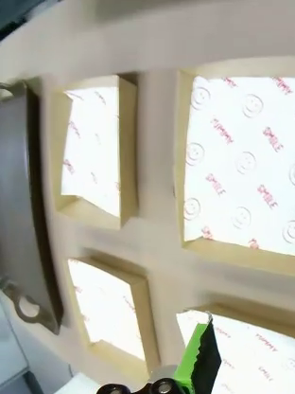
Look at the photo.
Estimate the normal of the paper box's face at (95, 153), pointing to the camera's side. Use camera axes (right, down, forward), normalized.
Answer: x=-0.71, y=0.20, z=-0.67
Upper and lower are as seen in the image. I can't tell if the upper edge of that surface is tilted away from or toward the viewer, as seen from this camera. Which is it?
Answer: Toward.
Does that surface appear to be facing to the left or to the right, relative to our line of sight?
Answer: Left.
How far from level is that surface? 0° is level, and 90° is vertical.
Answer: 0 degrees.
